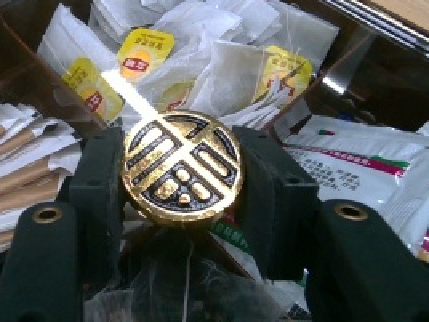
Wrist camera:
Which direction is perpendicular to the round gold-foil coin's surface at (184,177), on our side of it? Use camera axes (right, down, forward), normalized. (0.07, -0.51, -0.85)
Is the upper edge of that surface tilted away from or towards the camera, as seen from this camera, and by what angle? Away by 28 degrees.
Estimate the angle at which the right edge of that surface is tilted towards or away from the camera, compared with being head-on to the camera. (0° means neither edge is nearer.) 0 degrees.
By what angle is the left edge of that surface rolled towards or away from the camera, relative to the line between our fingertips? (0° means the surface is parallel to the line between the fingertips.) Away by 5 degrees.
